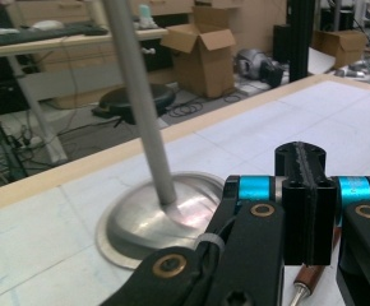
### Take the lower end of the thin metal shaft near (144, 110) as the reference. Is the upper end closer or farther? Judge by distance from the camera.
closer

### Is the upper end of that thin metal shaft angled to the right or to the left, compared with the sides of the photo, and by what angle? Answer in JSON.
{"direction": "left", "degrees": 15}

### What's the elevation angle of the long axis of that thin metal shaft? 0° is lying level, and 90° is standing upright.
88 degrees

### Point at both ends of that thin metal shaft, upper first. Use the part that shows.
(115, 0) and (169, 203)

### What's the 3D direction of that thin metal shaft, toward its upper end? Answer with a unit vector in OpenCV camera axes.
[-0.16, -0.84, -0.53]

